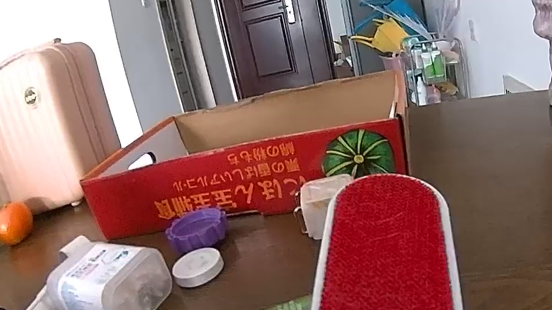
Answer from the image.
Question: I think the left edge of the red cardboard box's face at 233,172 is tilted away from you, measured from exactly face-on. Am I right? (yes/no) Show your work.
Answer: Normal (right, down, forward): x=-0.23, y=0.40, z=-0.89
Result: Yes.

